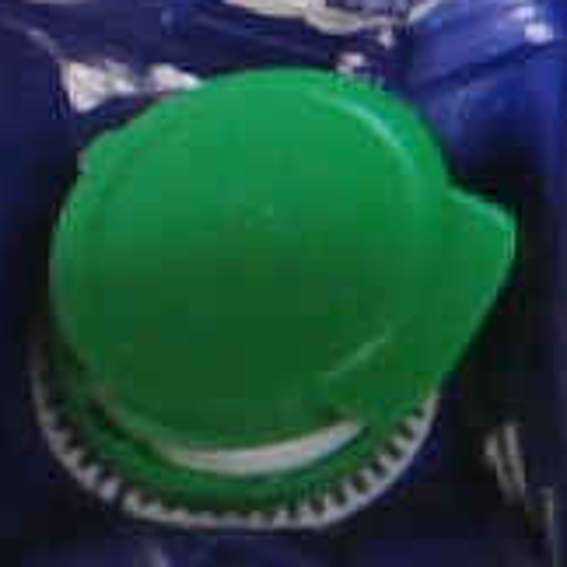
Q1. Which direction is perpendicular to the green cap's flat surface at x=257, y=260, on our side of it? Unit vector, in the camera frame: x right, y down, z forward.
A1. [-0.16, -0.50, -0.85]

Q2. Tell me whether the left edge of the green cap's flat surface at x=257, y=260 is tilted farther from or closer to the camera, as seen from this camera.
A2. Farther from the camera

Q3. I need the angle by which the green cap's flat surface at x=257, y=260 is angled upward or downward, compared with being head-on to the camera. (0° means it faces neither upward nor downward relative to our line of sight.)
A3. Upward by 31 degrees

